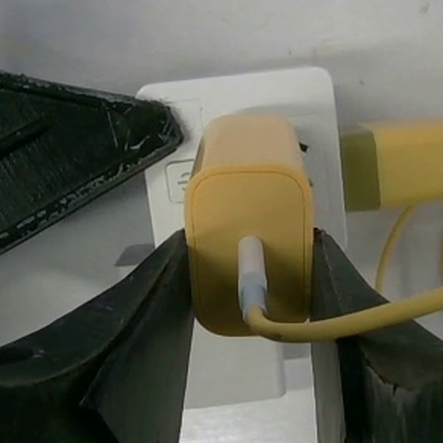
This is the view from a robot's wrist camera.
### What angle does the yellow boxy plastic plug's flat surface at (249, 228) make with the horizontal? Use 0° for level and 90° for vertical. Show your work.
Normal (right, down, forward): (-0.01, 0.39, -0.92)
Up: (-0.19, -0.08, -0.98)
Result: 30 degrees.

